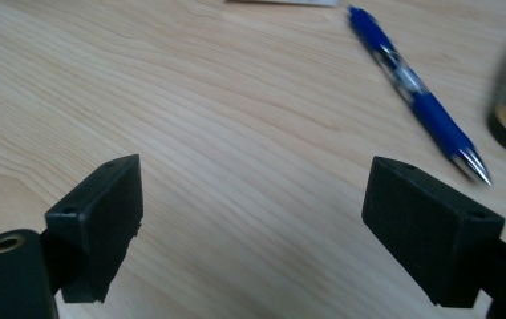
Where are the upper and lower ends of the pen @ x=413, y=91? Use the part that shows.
x=349, y=6 and x=485, y=186

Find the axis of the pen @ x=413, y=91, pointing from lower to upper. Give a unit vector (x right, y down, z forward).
(-0.22, -0.83, 0.52)

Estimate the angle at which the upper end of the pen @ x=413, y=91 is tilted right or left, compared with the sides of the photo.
37° left.

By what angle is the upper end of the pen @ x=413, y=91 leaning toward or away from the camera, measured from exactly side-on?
34° away from the camera.

